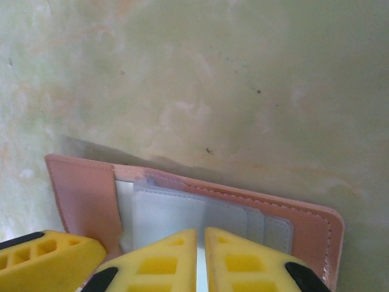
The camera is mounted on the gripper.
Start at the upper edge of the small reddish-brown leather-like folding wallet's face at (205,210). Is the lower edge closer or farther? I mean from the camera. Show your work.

Normal (right, down, forward): [-0.50, 0.26, -0.82]
Result: Farther.

